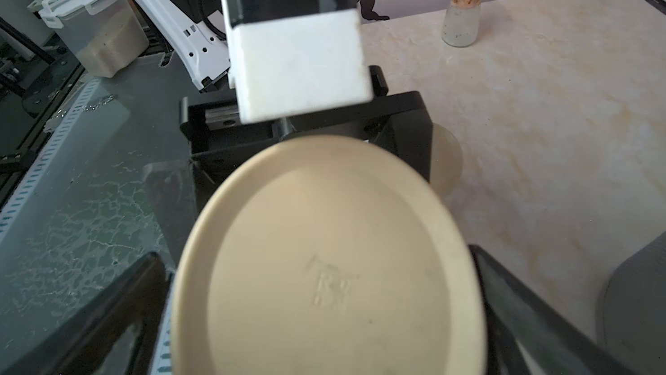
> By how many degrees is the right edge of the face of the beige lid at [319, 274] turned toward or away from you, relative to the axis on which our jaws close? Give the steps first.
Normal (right, down, forward): [0.10, -0.11, -0.99]
Line between the fingertips: [1.00, 0.00, 0.06]
Result: 3 degrees away
